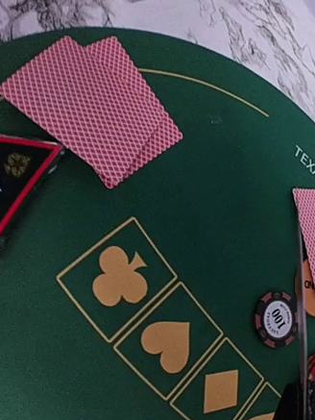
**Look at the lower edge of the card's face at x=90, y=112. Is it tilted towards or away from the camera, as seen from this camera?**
Towards the camera

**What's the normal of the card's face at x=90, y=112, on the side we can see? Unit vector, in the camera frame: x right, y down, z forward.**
[0.43, -0.36, -0.83]

